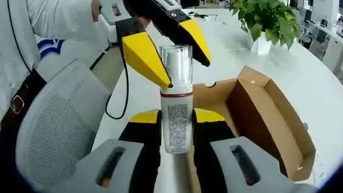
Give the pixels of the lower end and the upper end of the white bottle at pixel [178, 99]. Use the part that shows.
[174, 153] and [181, 45]
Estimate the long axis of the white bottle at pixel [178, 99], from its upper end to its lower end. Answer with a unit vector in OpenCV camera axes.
[-0.05, 0.98, 0.19]
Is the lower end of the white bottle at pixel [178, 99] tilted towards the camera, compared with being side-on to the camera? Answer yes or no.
No
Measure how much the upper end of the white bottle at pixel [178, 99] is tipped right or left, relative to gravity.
8° right
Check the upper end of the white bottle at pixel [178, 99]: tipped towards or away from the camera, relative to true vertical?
Away
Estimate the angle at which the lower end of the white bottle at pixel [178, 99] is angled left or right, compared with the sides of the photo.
3° left
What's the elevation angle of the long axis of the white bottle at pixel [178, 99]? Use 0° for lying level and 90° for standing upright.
51°
